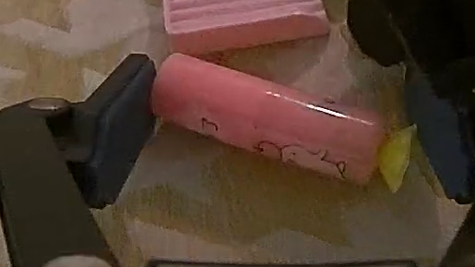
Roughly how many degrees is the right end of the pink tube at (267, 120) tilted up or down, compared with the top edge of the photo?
20° down

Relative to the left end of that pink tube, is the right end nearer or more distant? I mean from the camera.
nearer

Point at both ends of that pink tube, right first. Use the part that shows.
(379, 157) and (155, 78)

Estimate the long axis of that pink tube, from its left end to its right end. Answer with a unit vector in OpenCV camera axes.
[0.91, 0.34, -0.22]

